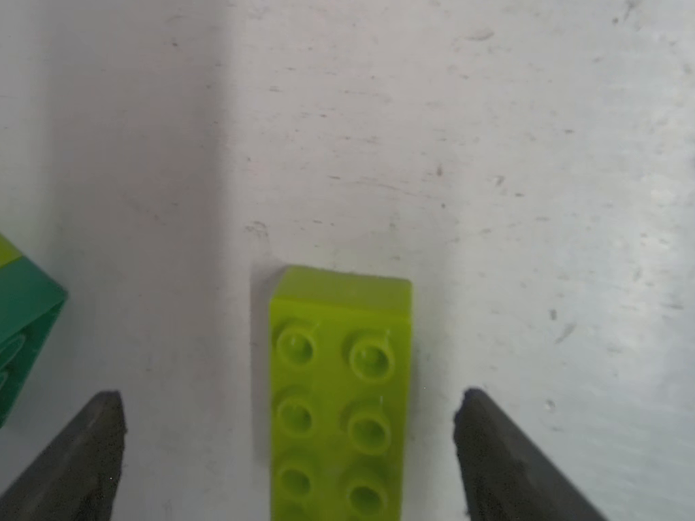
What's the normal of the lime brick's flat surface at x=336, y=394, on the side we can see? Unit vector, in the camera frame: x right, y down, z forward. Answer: x=-0.09, y=0.39, z=-0.91
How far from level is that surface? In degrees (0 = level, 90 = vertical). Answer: 1°
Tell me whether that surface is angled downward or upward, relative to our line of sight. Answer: down
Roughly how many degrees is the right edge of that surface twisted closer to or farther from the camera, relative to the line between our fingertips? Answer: 15° closer
